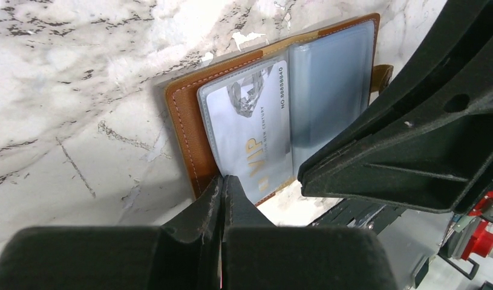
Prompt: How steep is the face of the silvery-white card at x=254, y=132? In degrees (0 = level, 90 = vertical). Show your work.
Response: Normal (right, down, forward): [0.64, 0.32, -0.70]
Up: [0.60, 0.34, -0.72]
Result: 3 degrees.

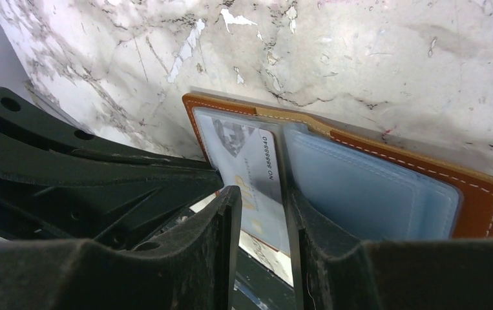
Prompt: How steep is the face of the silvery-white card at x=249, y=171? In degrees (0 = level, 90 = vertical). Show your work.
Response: Normal (right, down, forward): [-0.65, 0.50, -0.57]
Up: [-0.68, 0.46, -0.57]
Result: 3 degrees.

